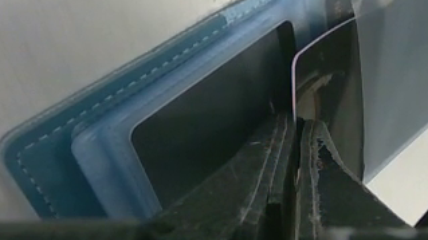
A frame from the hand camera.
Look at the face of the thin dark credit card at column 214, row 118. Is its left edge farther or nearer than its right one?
Nearer
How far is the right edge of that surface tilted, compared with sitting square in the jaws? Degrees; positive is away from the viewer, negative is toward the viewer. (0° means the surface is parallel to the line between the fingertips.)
49
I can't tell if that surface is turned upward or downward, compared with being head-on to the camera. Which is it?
Down
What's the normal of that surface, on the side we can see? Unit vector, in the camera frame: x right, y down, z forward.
[0.62, 0.38, -0.68]
